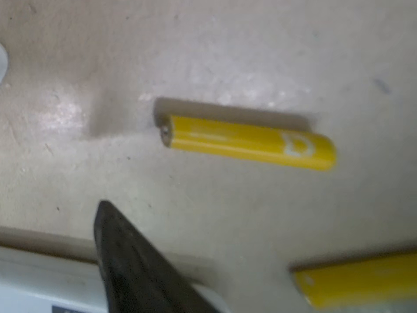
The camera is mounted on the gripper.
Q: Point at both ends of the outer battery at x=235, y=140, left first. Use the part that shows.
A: x=160, y=129 and x=336, y=155
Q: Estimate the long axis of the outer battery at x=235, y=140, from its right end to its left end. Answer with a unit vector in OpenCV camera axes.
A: x=-0.91, y=-0.07, z=-0.41
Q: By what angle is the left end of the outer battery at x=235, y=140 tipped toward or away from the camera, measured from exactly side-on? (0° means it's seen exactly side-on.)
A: Toward by 28 degrees.
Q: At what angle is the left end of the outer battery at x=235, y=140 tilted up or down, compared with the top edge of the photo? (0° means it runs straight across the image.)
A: Up by 9 degrees.
